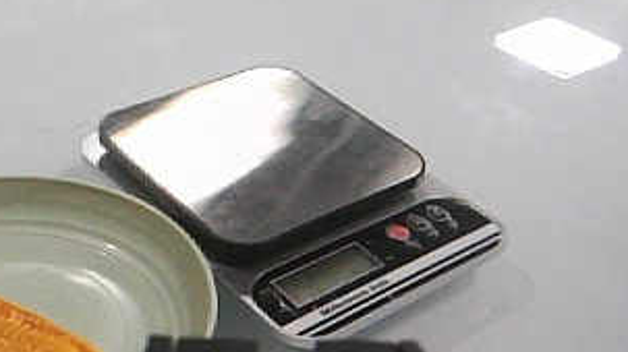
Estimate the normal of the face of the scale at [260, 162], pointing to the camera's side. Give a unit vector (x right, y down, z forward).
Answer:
(0.08, -0.82, -0.56)
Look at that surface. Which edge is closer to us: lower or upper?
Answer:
Lower.
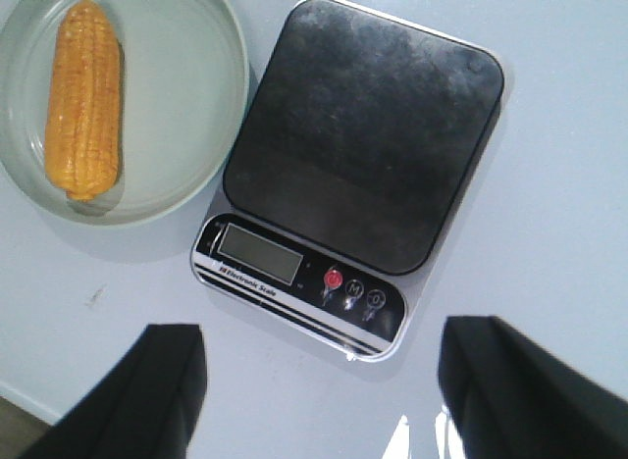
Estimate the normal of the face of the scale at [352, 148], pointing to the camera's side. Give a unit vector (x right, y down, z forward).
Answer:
(-0.17, -0.04, -0.99)
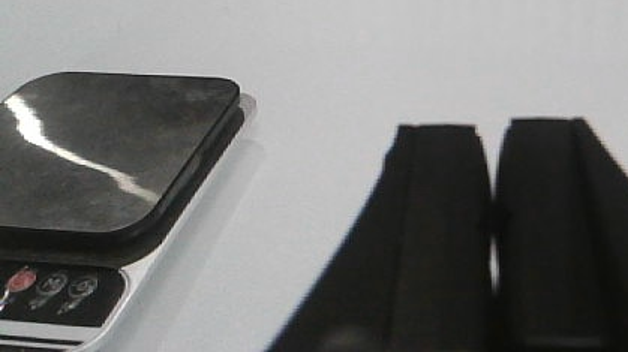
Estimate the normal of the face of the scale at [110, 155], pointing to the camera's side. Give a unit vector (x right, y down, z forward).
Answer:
(-0.10, -0.80, -0.59)
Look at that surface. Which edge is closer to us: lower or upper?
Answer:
Lower.
